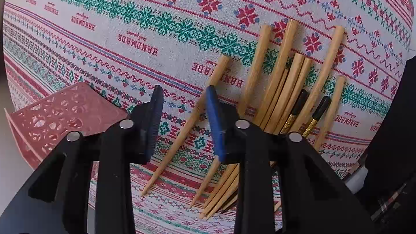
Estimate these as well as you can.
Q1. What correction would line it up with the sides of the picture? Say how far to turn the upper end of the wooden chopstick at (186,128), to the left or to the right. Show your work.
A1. Ends: upper (226,54); lower (141,196)
Result: turn it 31° to the left

